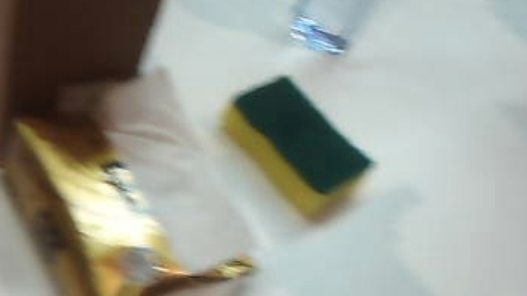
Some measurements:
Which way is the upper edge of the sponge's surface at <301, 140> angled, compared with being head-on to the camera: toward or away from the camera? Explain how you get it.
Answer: Normal (right, down, forward): [0.43, -0.63, -0.65]
Result: away
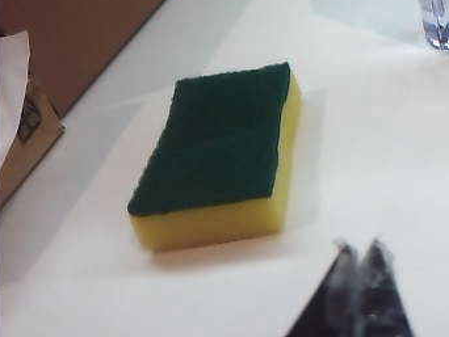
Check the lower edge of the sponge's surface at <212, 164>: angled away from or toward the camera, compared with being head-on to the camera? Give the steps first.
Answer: Normal (right, down, forward): [-0.31, -0.68, -0.67]
Result: toward
